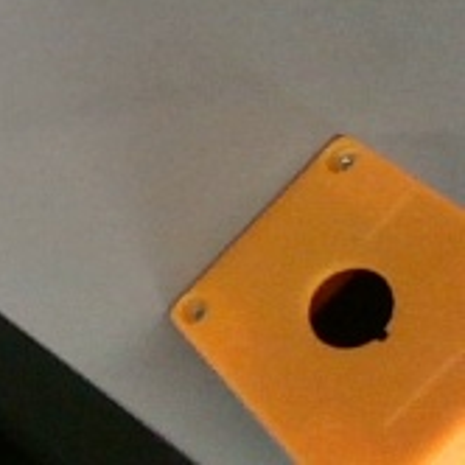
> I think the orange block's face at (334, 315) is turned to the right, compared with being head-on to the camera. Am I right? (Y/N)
N
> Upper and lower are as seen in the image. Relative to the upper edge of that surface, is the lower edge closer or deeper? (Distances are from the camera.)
Closer.
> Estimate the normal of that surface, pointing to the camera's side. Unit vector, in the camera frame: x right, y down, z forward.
(-0.54, -0.49, -0.68)
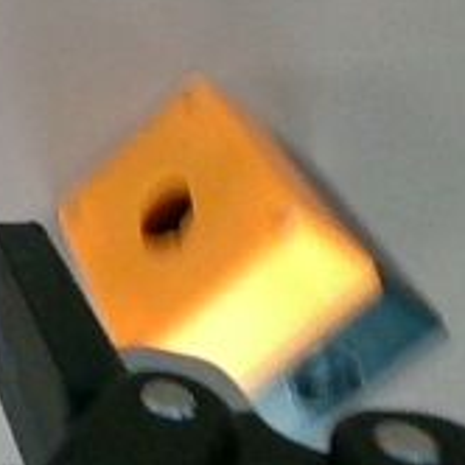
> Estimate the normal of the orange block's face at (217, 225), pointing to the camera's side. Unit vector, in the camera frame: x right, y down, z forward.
(-0.57, -0.43, -0.70)
